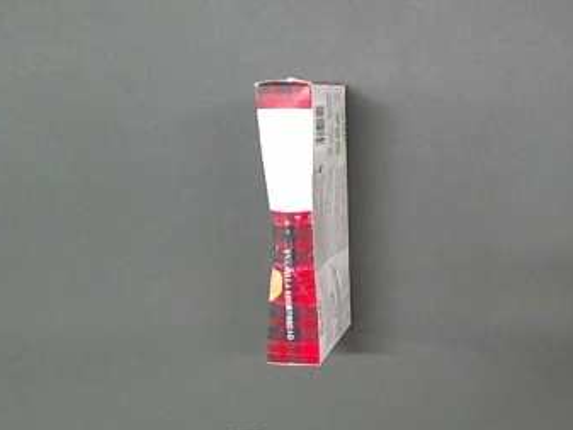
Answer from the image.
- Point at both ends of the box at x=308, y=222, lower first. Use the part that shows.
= x=309, y=365 and x=308, y=79
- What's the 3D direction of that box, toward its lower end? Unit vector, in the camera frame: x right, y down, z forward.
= x=0.01, y=0.99, z=0.14
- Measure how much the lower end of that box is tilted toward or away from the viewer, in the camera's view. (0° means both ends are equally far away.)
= 9° away.
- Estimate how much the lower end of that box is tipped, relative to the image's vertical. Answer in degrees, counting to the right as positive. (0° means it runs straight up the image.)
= 0
